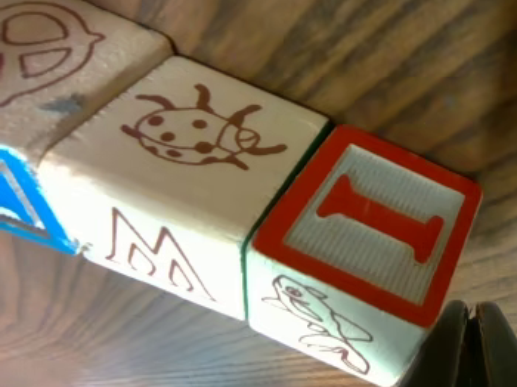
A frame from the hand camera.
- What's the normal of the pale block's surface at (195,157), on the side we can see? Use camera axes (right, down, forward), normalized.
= (-0.03, -0.50, -0.86)
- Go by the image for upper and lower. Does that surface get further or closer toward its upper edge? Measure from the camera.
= further
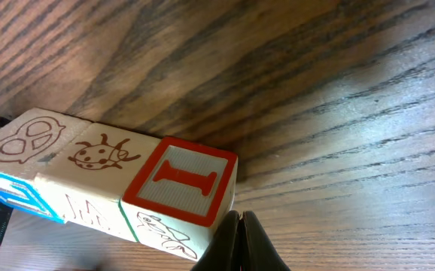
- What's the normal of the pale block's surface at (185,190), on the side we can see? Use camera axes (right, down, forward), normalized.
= (0.01, -0.68, -0.73)
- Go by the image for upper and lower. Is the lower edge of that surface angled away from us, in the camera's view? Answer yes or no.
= no
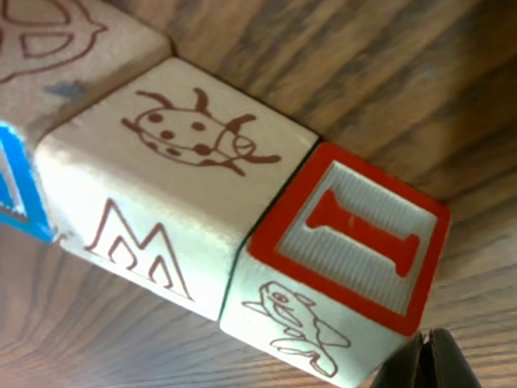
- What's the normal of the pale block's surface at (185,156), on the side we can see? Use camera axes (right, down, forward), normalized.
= (0.14, -0.52, -0.84)
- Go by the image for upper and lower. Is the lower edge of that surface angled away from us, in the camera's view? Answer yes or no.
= no
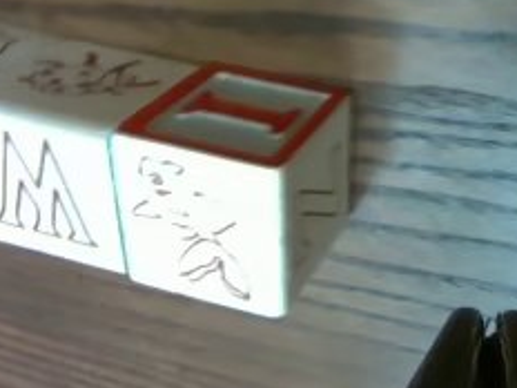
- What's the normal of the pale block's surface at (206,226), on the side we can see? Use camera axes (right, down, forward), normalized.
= (-0.45, 0.51, -0.73)
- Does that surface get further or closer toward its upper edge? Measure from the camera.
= closer
